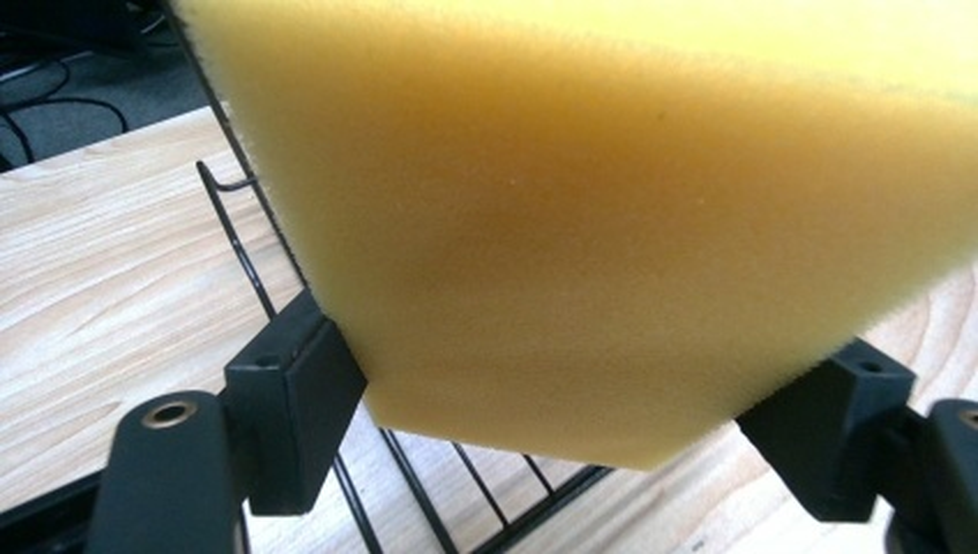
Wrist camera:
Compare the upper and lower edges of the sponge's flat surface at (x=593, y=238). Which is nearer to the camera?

the upper edge

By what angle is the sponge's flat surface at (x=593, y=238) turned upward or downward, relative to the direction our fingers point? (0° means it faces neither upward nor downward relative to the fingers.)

downward by 38 deg

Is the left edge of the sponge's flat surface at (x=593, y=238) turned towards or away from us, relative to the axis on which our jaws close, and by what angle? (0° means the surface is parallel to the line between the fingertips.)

away from us by 9 deg

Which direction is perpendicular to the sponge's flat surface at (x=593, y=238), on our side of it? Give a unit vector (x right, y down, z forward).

(-0.16, 0.81, -0.56)

